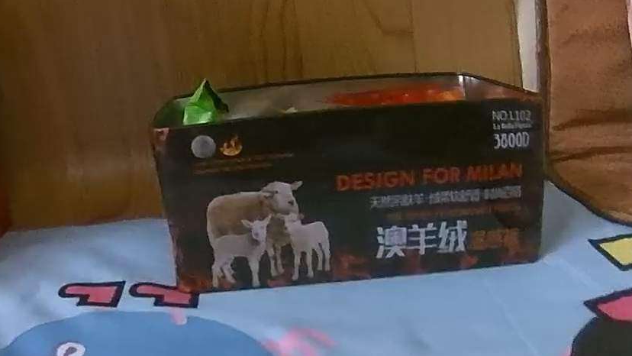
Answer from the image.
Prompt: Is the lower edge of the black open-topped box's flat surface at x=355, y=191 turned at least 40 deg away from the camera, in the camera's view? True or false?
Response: false

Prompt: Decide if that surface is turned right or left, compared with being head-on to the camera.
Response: right

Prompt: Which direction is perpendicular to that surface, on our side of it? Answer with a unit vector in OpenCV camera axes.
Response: (0.13, 0.25, -0.96)

